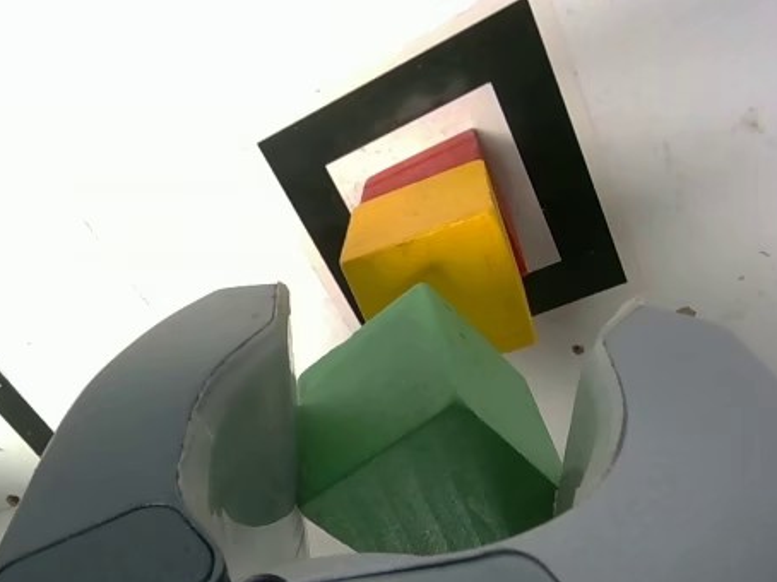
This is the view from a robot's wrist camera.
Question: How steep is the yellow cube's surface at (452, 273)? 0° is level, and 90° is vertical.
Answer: 1°

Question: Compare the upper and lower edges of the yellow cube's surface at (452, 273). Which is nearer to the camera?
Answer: upper

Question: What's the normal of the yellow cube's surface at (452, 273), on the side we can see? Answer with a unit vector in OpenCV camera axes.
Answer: [-0.05, 0.47, -0.88]

